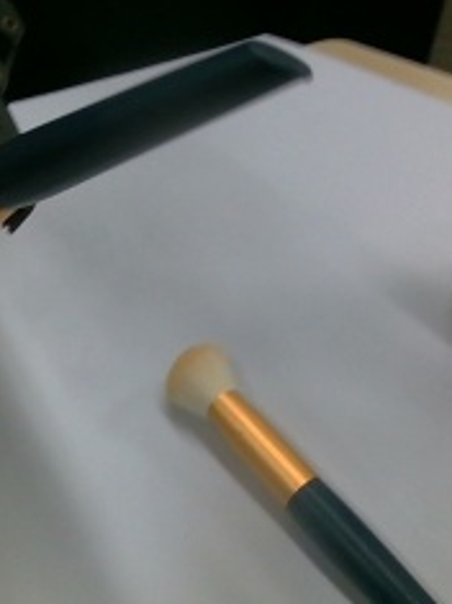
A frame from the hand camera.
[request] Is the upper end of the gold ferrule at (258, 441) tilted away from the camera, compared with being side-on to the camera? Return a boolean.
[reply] true
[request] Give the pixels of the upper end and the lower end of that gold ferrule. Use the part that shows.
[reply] (217, 396) and (301, 489)
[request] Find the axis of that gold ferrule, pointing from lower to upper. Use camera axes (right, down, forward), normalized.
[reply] x=-0.62, y=-0.58, z=0.53
